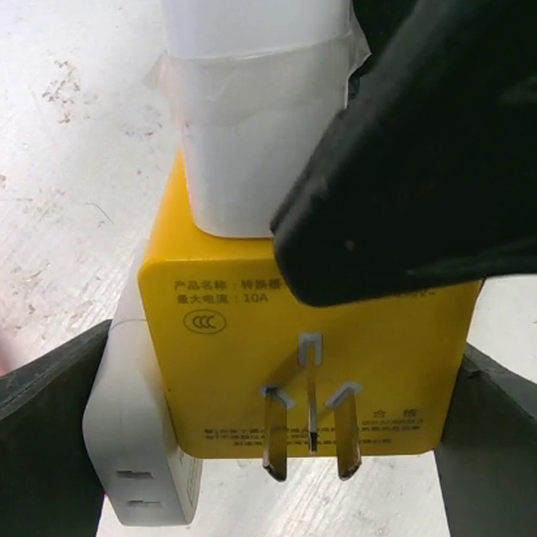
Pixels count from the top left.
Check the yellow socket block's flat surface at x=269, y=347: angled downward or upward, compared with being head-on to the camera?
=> downward
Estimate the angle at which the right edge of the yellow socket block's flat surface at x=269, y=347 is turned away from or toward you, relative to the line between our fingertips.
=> away from me by 1 deg
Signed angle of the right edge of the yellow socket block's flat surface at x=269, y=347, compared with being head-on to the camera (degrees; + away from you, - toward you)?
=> -2
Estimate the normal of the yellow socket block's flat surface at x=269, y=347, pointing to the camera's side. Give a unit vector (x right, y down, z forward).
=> (-0.03, 0.58, -0.82)
